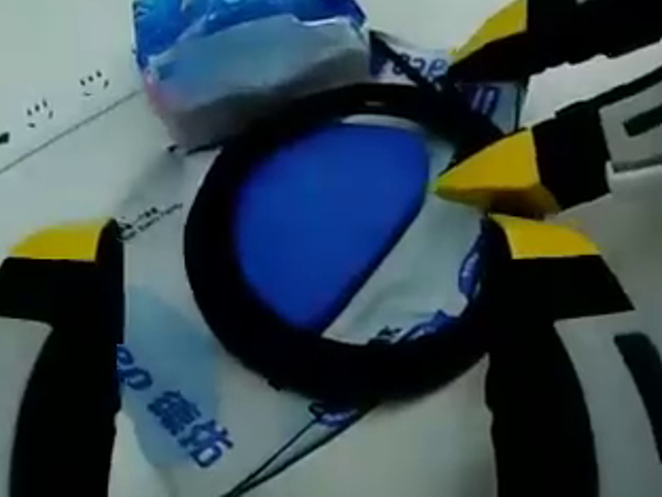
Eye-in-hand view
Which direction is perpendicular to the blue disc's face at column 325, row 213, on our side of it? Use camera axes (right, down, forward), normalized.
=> [-0.02, -0.43, -0.90]
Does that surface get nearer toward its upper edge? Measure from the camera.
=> no
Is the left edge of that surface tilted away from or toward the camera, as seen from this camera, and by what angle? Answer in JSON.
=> {"direction": "away", "degrees": 2}
